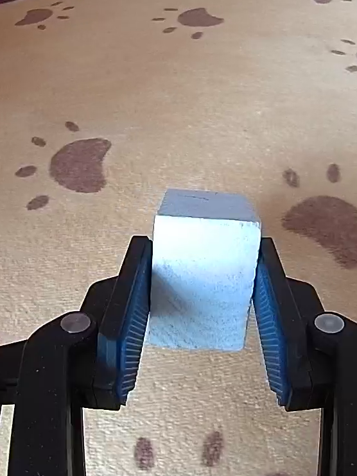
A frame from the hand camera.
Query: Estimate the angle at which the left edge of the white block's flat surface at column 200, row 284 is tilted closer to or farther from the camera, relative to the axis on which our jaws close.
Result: 1 degree farther
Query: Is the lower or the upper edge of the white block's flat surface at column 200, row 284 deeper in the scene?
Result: lower
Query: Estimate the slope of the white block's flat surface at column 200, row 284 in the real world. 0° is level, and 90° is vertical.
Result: 51 degrees
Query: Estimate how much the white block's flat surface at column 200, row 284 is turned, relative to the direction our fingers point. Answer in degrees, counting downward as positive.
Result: -10
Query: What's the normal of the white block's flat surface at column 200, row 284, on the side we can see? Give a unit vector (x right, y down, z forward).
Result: x=-0.05, y=0.32, z=-0.95
